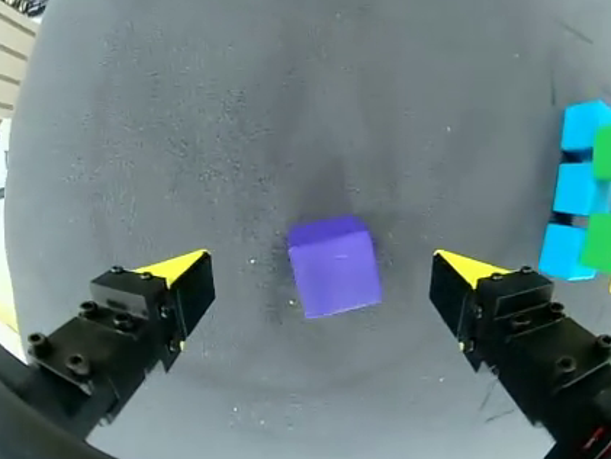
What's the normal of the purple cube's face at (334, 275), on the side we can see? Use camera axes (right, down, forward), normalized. (0.05, 0.22, -0.97)
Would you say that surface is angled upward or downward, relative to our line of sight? down
